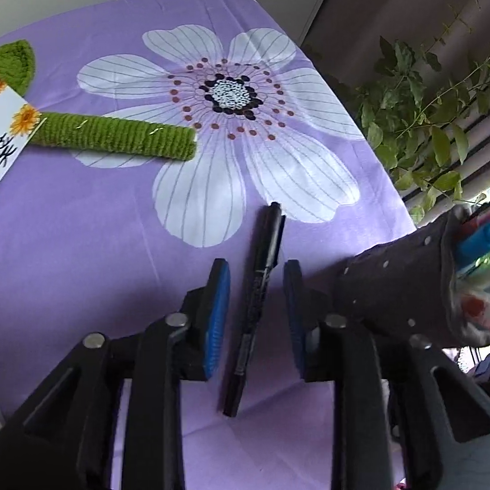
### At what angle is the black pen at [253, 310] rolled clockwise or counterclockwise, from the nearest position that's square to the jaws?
clockwise by 17°

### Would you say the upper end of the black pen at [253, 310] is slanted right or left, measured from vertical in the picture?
right

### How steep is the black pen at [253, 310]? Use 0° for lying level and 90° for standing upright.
2°

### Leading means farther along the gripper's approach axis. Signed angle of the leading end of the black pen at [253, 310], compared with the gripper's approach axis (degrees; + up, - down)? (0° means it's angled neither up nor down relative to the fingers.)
48

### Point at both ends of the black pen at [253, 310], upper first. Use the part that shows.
[278, 202] and [227, 416]

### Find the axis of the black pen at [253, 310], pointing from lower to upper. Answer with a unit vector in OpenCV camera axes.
(0.24, -0.93, 0.27)

